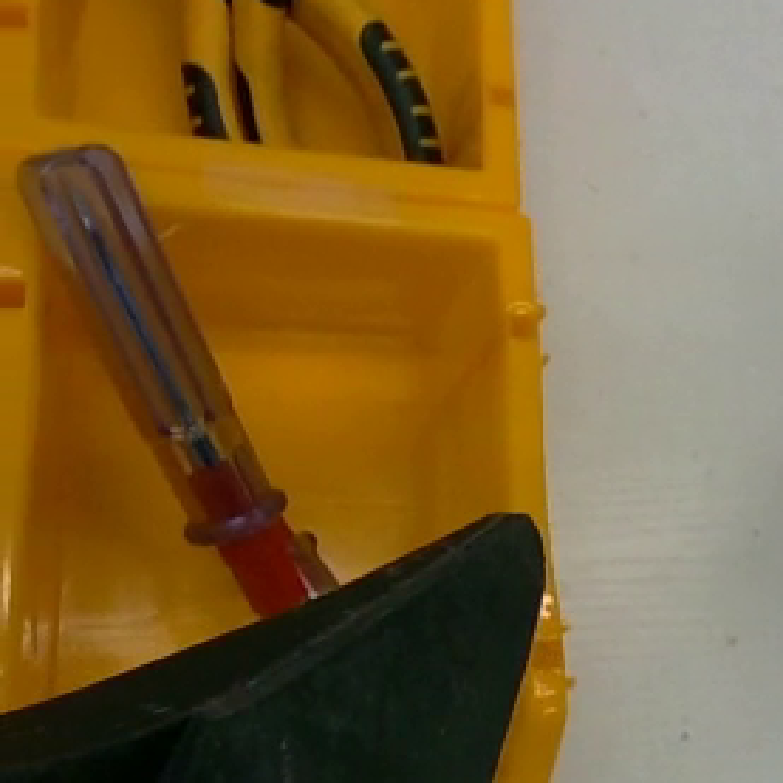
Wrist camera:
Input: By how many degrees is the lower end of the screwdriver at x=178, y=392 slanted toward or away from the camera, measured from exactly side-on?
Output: Away by 15 deg.
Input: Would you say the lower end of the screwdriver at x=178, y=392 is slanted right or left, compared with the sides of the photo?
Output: Right.
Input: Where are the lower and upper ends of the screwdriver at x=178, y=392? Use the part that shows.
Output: x=285, y=610 and x=59, y=151
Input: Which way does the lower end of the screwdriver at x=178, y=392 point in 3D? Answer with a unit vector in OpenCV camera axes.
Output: x=0.33, y=0.90, z=0.30
